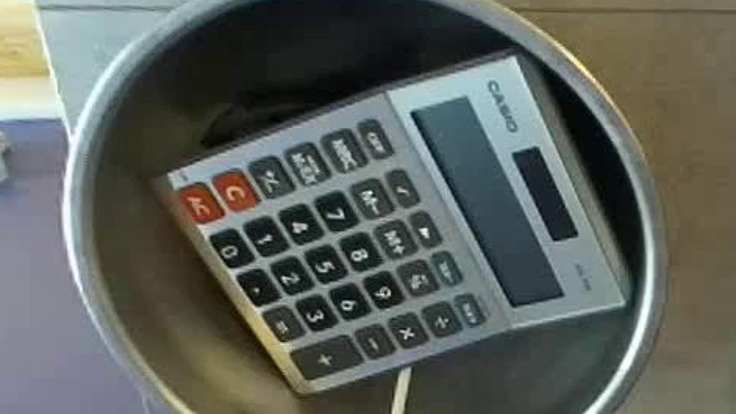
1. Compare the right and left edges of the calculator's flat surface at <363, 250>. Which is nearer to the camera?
Right
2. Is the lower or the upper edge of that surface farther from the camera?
Lower
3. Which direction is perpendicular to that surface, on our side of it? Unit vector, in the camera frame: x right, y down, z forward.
[-0.22, 0.44, -0.87]
